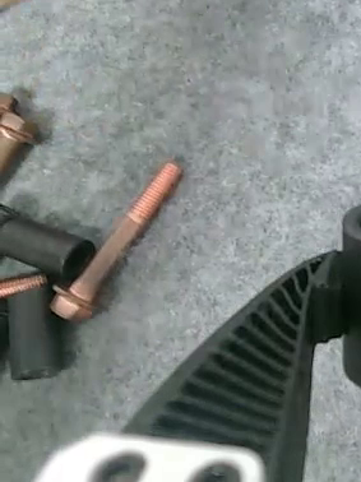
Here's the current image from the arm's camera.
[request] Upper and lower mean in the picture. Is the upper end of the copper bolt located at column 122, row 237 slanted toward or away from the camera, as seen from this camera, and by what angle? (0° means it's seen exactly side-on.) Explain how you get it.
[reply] Ends: upper column 176, row 165; lower column 63, row 317
Axis, lower to upper (right, down, forward): x=0.54, y=-0.84, z=0.06
Result: 1° away from the camera
